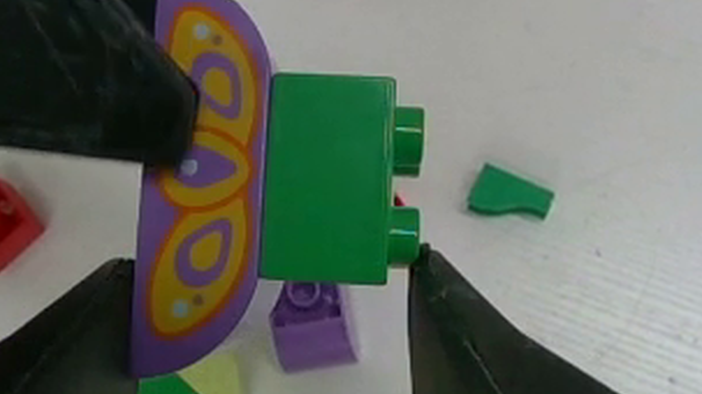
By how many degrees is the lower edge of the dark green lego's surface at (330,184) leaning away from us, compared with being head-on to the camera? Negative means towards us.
-7
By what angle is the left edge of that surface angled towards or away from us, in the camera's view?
2° away.
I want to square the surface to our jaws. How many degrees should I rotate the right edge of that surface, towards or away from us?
Turn it 3° away from us.
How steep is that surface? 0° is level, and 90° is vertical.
11°.
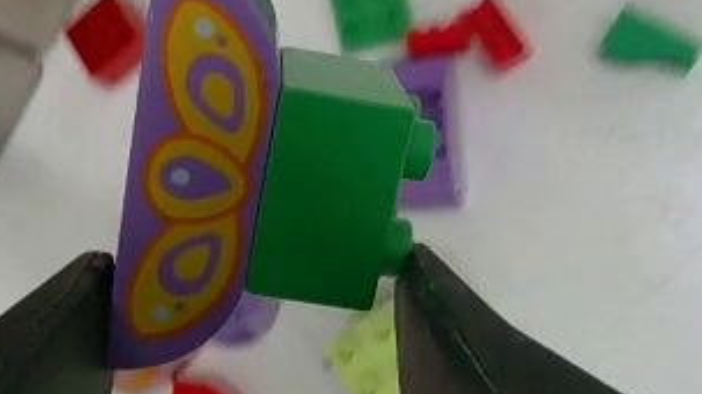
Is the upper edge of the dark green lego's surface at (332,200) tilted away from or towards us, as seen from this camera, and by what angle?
21° towards.
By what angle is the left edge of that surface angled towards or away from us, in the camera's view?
6° towards.
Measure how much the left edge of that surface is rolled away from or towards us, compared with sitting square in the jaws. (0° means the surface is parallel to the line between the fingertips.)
3° towards.
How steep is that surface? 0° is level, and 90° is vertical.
36°.
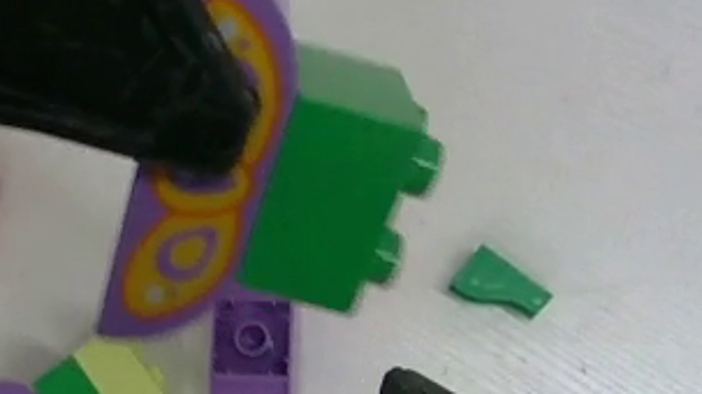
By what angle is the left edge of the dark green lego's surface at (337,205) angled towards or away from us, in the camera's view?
4° towards.
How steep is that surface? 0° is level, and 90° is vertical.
39°.
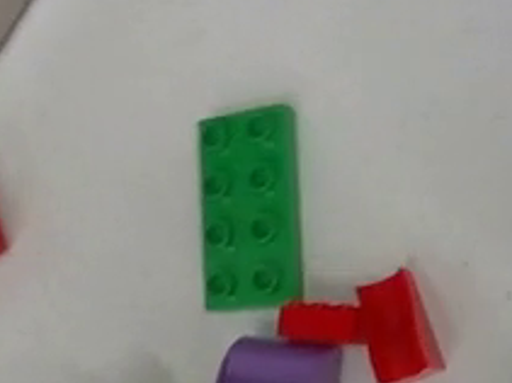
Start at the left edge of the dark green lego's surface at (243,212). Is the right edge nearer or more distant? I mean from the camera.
Nearer.
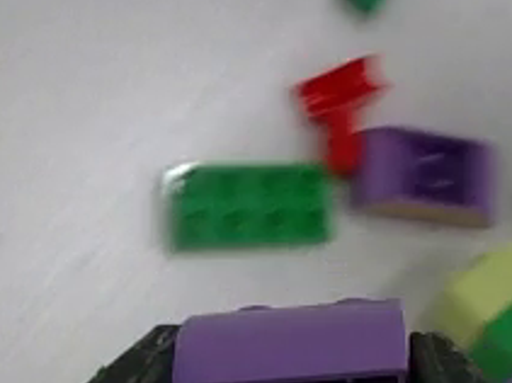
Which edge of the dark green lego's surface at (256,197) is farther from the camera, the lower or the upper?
Upper.
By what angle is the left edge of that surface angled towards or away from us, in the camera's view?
14° towards.
